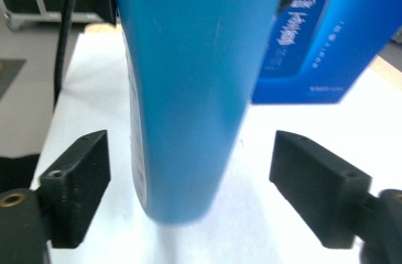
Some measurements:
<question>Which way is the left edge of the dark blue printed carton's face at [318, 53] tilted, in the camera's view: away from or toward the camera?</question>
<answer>Toward</answer>
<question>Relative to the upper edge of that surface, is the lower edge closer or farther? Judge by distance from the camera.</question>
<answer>Farther</answer>
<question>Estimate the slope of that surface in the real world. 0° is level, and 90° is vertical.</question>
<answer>88°</answer>
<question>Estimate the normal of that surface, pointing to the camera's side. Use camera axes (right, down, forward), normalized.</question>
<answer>x=0.17, y=0.75, z=-0.63</answer>
